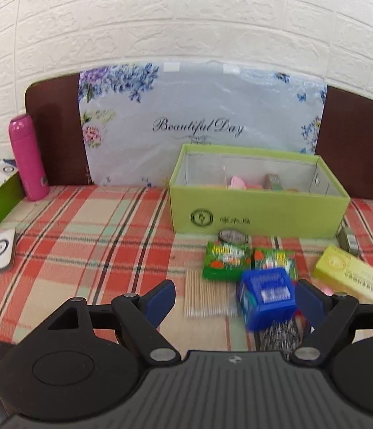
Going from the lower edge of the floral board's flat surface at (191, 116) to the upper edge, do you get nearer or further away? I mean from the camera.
nearer

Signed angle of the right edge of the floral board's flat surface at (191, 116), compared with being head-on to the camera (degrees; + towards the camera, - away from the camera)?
5

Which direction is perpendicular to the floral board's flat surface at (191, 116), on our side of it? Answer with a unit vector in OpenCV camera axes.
(-0.08, 0.58, -0.81)

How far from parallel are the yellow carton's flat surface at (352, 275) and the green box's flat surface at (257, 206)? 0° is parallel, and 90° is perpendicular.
89 degrees

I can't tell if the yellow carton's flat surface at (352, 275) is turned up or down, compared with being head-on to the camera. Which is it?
up

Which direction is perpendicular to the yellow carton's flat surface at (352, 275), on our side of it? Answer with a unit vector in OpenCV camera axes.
(-0.03, -0.79, -0.61)

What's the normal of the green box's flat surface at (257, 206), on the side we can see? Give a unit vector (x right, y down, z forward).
(-0.11, 0.63, -0.77)

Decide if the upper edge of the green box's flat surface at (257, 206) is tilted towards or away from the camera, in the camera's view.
towards the camera

